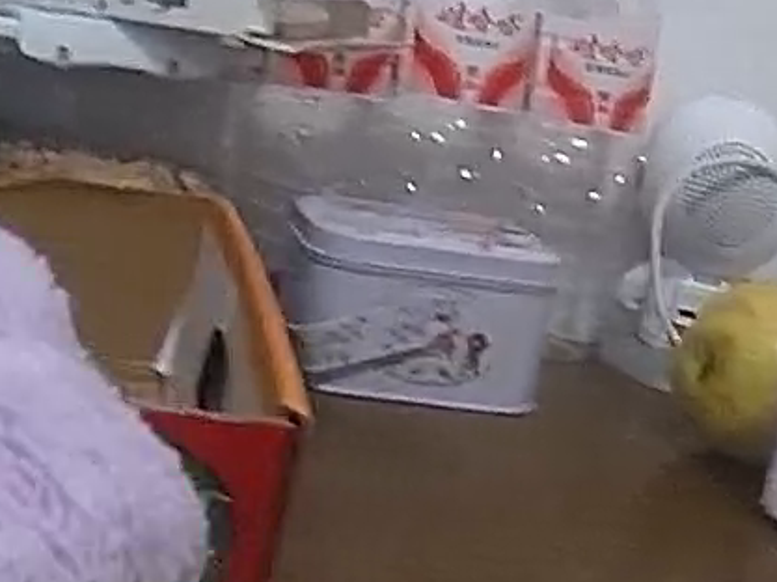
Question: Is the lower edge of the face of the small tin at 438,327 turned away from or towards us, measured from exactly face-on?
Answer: away

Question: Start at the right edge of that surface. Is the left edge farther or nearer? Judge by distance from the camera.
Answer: nearer

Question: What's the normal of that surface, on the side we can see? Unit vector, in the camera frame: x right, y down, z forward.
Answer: [0.28, 0.22, -0.93]

